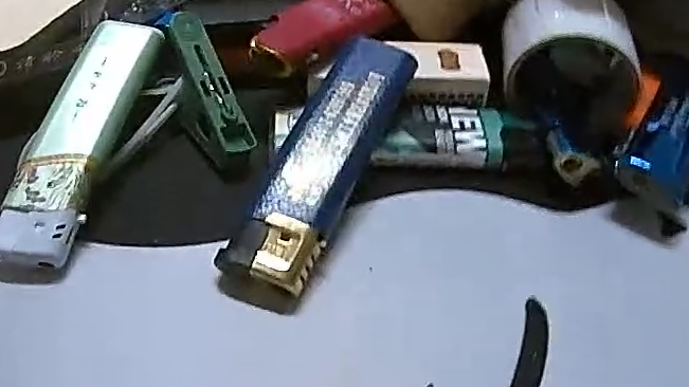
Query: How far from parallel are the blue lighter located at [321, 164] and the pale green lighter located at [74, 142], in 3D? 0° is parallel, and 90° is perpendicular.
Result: 9 degrees
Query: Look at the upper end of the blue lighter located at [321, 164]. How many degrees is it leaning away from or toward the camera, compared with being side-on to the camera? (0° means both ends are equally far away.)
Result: 32 degrees away from the camera
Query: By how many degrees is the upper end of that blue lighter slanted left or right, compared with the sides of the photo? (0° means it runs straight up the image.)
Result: 28 degrees right
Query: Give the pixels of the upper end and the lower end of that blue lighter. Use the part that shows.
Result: [388, 41] and [257, 290]
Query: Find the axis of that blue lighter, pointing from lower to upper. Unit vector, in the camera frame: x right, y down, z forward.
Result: [0.38, -0.79, 0.48]
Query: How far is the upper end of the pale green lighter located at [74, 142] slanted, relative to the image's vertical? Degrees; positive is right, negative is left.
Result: 25
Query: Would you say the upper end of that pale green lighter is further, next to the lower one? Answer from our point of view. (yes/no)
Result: yes
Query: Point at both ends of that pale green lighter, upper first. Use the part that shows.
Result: [138, 19] and [19, 269]
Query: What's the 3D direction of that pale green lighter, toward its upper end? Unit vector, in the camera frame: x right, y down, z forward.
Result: [0.22, -0.84, 0.49]
